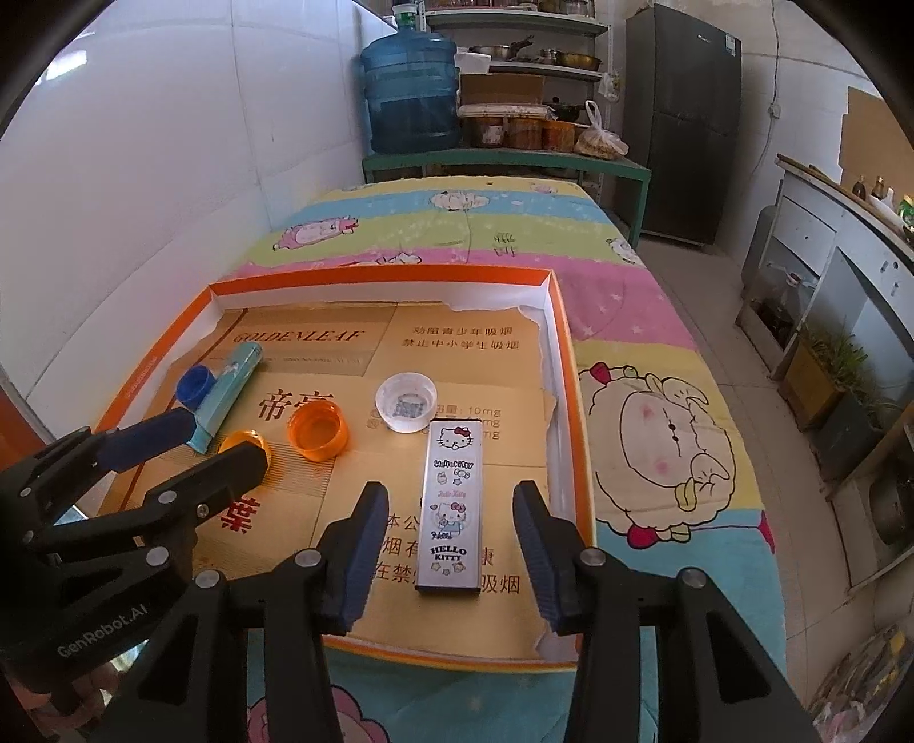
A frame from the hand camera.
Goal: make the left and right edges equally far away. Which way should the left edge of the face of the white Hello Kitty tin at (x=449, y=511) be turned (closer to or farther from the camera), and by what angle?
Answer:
Turn it closer to the camera by 4°.
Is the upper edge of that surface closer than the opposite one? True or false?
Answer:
False.
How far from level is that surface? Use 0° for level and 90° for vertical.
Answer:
3°.
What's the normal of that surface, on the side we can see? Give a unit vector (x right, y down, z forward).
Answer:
[-0.06, -0.69, -0.72]
